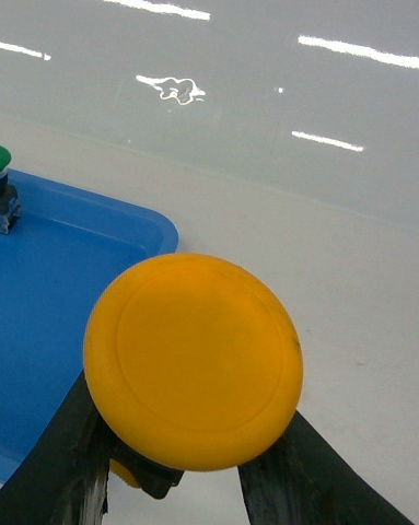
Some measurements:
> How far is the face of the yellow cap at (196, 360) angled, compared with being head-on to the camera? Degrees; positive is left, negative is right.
-12
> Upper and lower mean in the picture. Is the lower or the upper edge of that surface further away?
upper
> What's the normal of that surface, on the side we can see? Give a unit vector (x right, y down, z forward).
(0.21, -0.48, -0.85)
